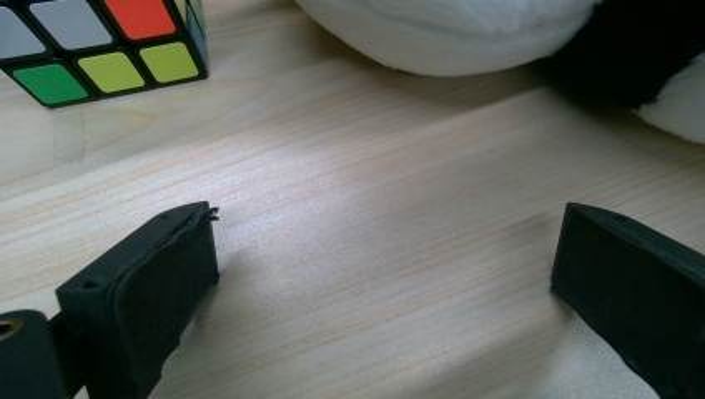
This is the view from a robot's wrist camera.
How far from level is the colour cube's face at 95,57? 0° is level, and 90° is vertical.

89 degrees.

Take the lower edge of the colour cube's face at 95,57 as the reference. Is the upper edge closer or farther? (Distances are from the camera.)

Closer.

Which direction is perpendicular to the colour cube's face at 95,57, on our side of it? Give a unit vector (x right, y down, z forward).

[0.23, 0.87, -0.43]

